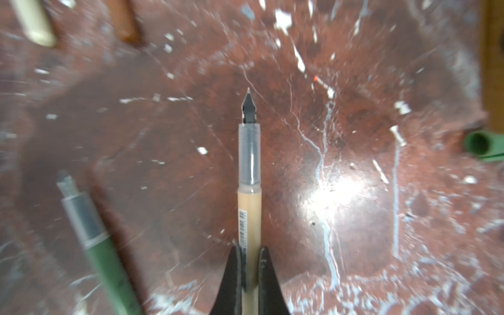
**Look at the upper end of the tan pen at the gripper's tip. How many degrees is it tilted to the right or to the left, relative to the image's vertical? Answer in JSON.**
{"direction": "left", "degrees": 2}

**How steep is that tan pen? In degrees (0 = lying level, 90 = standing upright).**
1 degree

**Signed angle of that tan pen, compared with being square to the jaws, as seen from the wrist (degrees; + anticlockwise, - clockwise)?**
2

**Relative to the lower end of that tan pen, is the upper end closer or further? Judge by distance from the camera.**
closer

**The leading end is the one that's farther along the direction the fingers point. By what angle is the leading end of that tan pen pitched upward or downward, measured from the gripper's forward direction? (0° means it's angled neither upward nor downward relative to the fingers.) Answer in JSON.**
{"direction": "up", "degrees": 67}

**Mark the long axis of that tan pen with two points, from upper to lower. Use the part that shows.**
[246, 88] and [252, 314]

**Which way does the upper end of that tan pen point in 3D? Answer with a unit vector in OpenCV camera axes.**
[-0.03, -1.00, -0.07]

